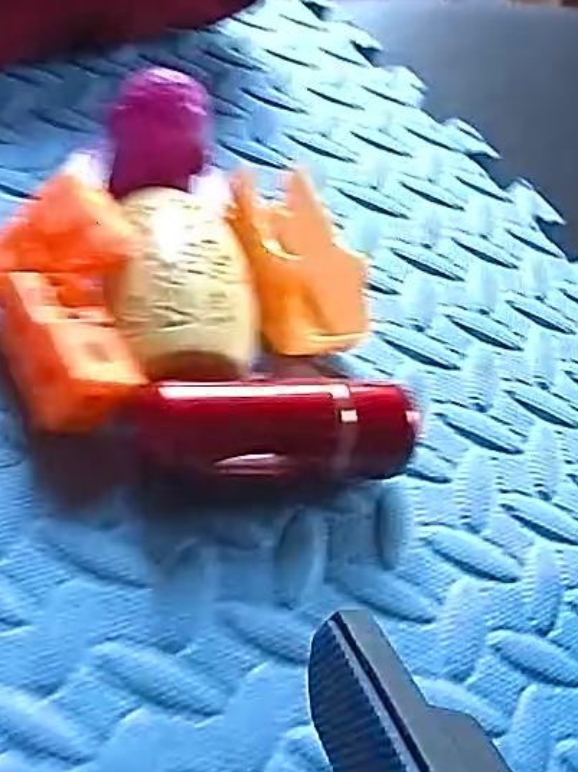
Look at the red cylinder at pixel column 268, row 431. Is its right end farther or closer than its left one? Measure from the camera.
farther
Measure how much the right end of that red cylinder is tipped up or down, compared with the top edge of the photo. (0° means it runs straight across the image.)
2 deg down
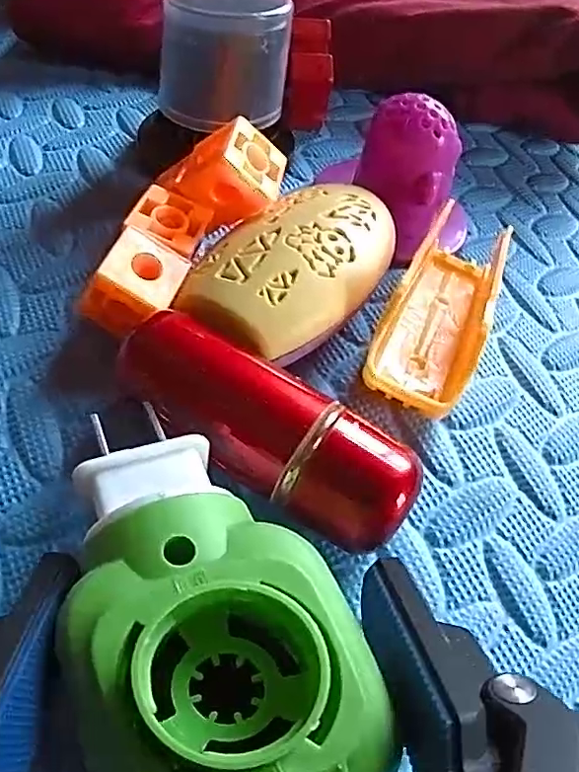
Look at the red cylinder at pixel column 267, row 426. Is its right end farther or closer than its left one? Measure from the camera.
closer
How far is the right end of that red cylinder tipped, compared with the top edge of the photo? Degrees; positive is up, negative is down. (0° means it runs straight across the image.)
-36
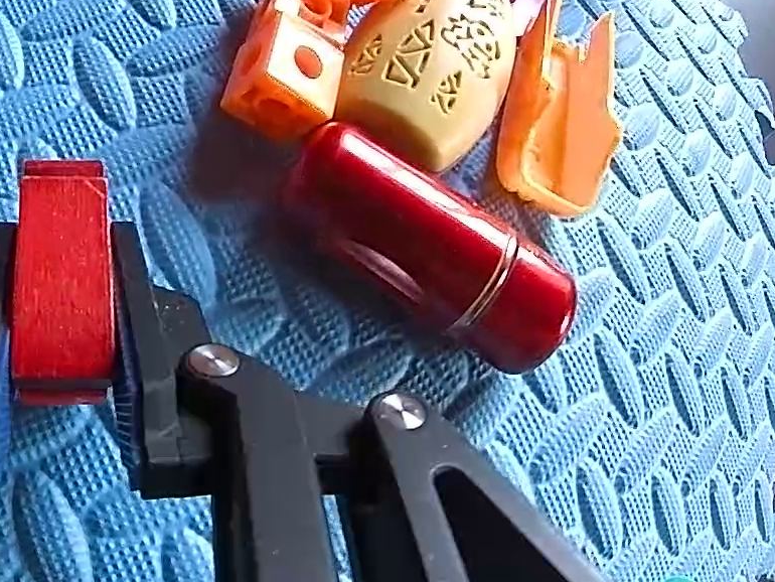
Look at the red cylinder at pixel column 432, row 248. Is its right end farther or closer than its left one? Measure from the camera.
farther
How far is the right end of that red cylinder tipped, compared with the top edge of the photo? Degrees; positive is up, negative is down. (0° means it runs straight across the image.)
-35
